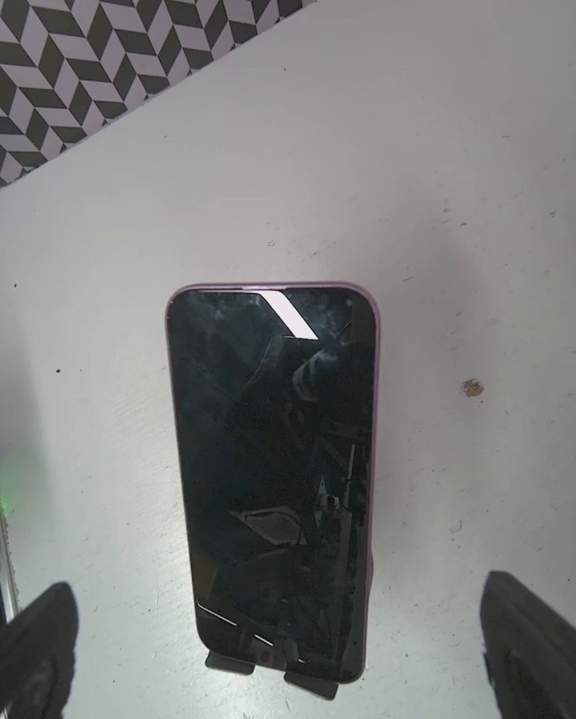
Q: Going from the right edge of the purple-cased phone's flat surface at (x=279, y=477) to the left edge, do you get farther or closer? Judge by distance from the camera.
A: Farther
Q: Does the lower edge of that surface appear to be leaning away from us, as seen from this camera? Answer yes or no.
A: Yes
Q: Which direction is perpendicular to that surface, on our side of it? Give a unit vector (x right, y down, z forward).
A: x=-0.21, y=0.23, z=-0.95
